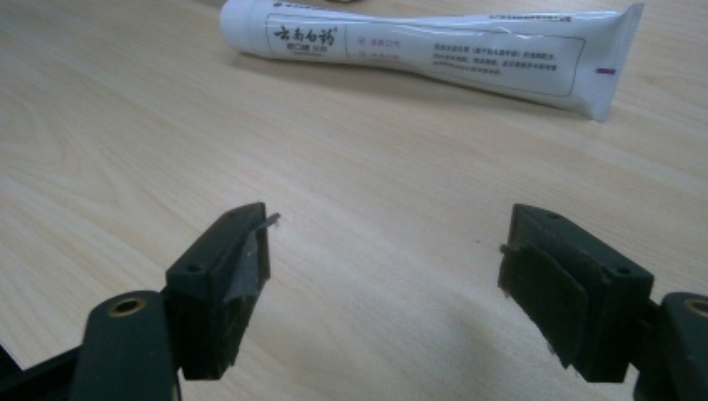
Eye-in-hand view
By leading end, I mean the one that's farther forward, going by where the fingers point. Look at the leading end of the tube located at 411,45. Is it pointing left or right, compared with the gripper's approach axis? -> Left
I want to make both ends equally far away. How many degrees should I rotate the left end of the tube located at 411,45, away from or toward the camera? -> Turn it 10 degrees toward the camera
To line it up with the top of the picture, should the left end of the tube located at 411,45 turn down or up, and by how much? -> Turn it 6 degrees down
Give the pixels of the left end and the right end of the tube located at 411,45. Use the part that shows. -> 219,27 and 625,67
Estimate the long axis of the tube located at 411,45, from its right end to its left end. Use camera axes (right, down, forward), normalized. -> (-0.95, -0.19, 0.23)
